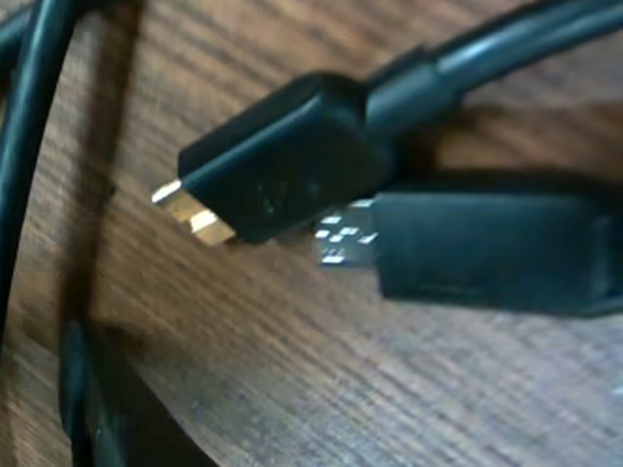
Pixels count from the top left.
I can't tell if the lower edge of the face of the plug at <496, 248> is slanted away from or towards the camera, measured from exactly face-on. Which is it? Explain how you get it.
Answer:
Normal (right, down, forward): [0.00, 0.41, -0.91]
Result: Away.
